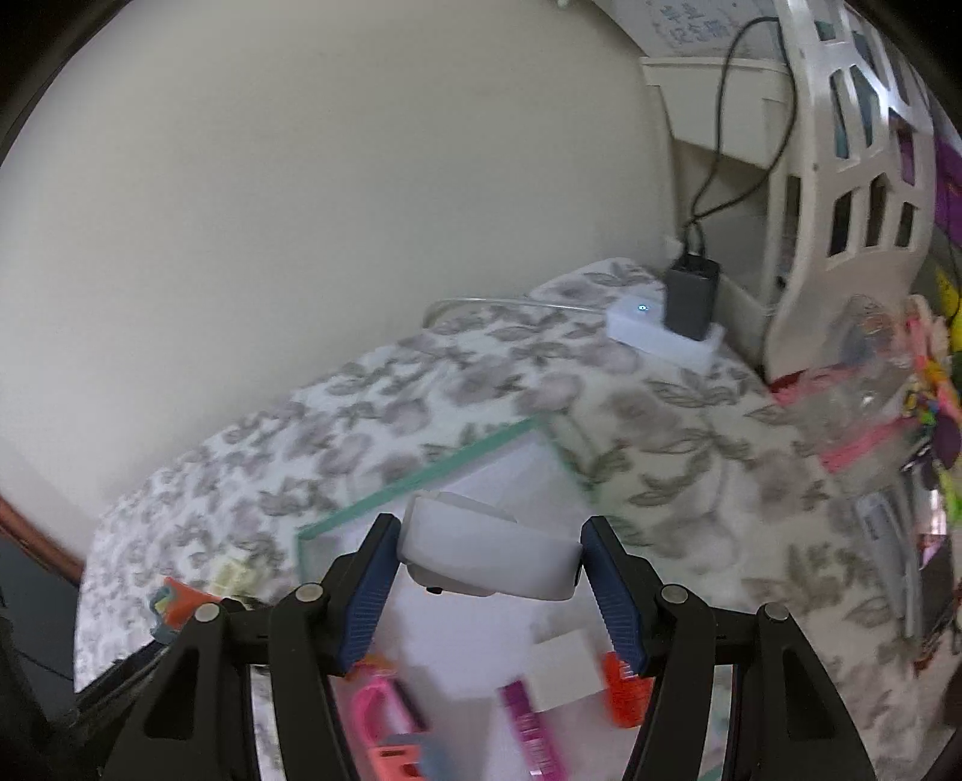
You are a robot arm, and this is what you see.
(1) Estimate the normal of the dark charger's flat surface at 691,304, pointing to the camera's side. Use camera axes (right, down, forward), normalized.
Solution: (-0.61, 0.67, -0.43)
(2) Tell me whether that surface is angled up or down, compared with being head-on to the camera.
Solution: down
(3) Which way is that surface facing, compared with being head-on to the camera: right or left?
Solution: left
